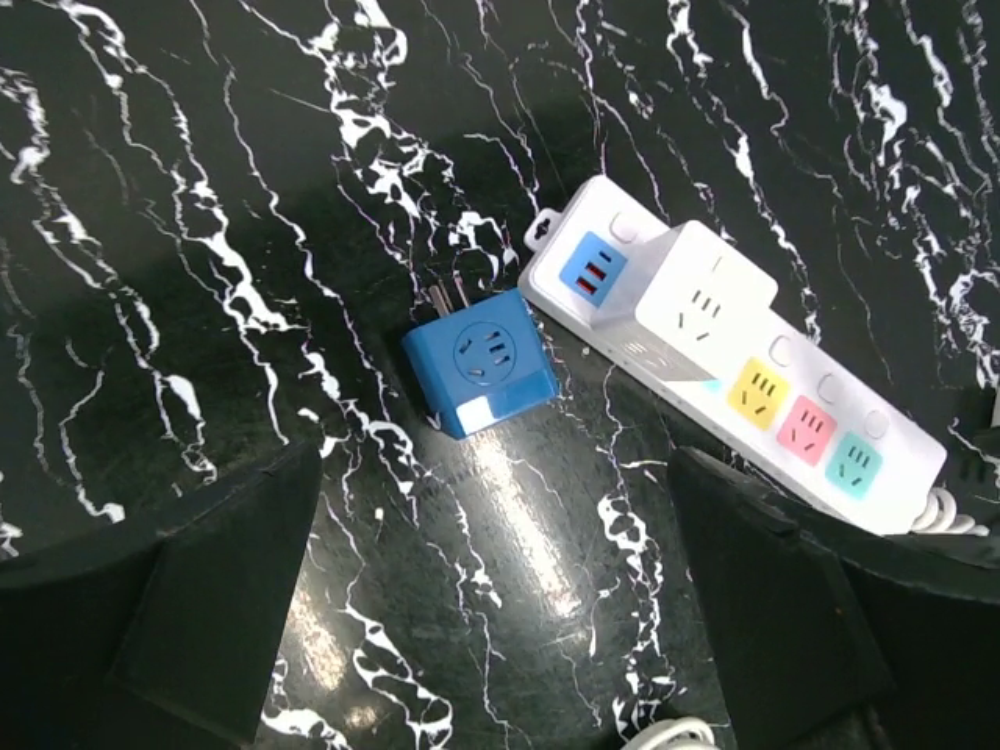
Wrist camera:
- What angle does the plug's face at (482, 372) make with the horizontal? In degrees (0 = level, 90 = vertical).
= 1°
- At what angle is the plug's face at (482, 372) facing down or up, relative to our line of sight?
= up by 1°
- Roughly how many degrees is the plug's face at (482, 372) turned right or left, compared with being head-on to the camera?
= right by 11°
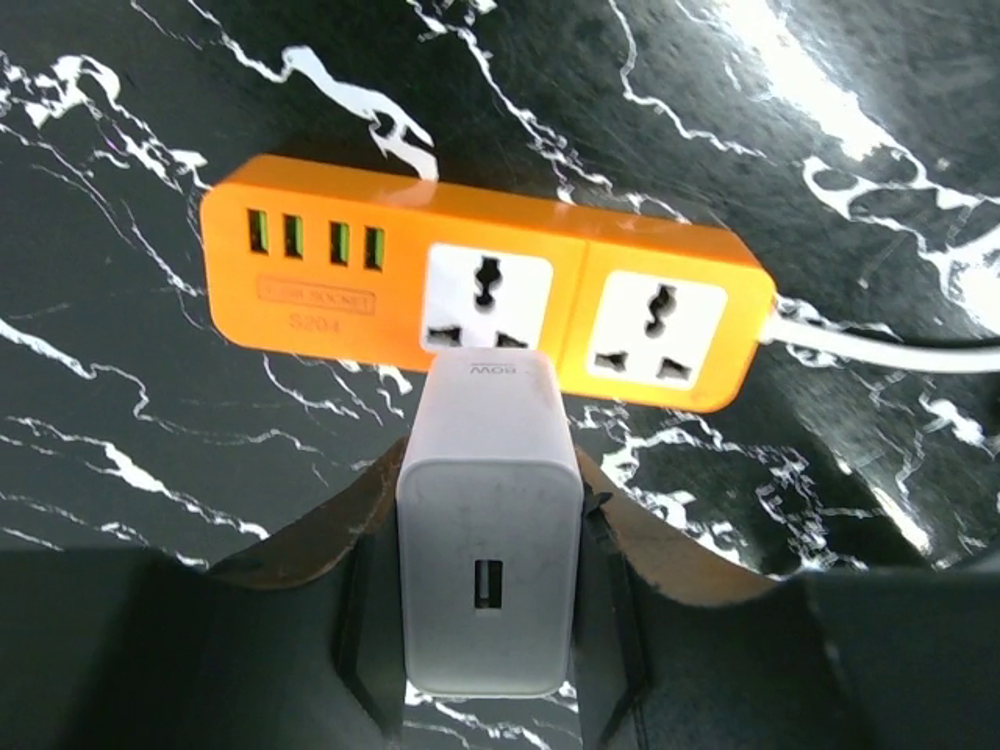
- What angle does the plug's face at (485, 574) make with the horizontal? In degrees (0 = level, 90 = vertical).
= 14°
